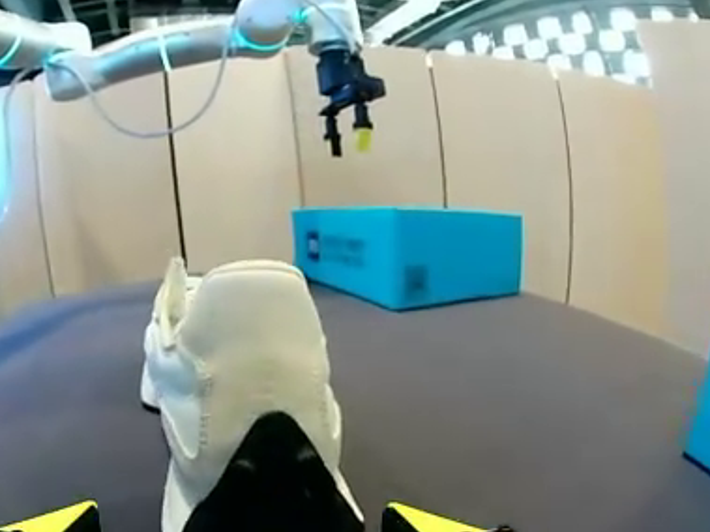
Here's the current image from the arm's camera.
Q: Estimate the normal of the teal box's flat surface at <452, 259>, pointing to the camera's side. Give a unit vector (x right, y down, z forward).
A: x=0.51, y=0.13, z=-0.85
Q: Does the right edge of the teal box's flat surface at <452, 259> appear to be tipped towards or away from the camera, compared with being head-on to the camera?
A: away
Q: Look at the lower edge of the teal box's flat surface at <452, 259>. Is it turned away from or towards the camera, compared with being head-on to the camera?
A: away
